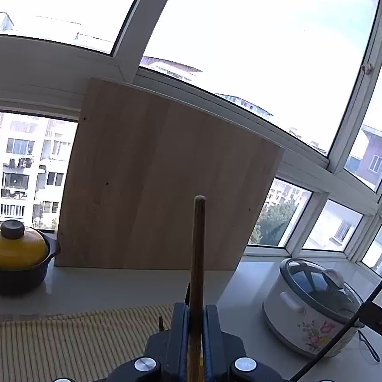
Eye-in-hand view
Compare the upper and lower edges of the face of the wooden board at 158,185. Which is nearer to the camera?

Upper

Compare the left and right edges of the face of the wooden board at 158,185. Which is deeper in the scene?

Right

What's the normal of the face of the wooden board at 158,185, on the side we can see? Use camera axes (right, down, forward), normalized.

x=0.47, y=0.32, z=-0.82

